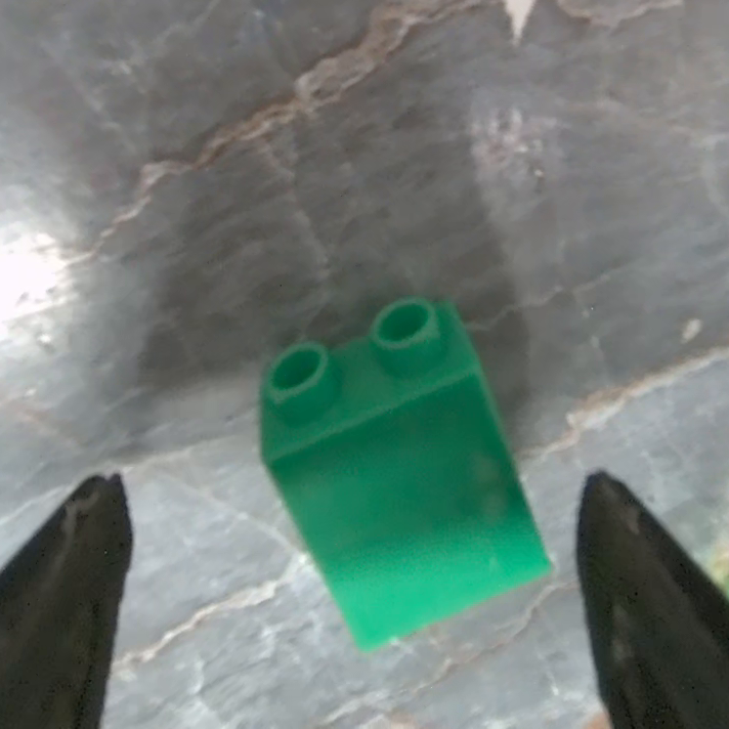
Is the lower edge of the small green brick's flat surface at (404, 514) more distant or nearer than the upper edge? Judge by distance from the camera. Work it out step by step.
Normal (right, down, forward): (0.10, 0.59, -0.80)
Result: more distant
